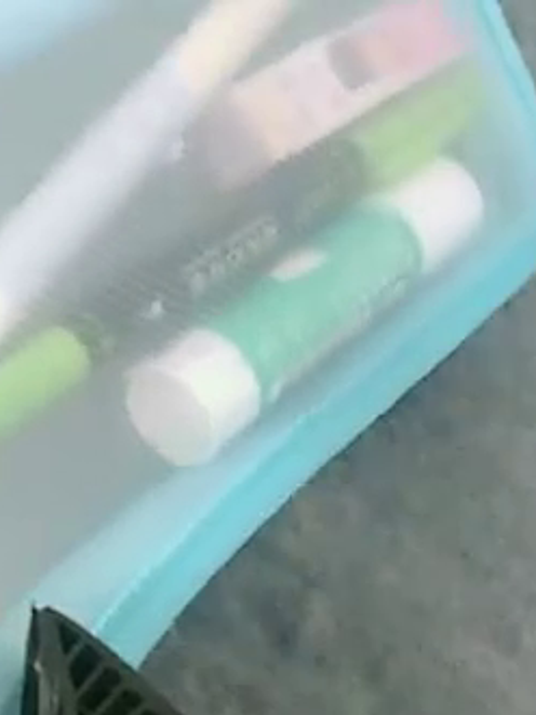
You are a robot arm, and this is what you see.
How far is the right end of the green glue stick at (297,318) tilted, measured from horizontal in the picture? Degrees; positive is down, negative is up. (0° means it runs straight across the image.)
-38
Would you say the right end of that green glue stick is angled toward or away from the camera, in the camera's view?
Away
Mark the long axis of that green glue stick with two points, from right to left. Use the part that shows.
(473,178) and (143,439)
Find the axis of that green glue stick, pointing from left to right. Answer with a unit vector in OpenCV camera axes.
[0.65, -0.52, 0.56]
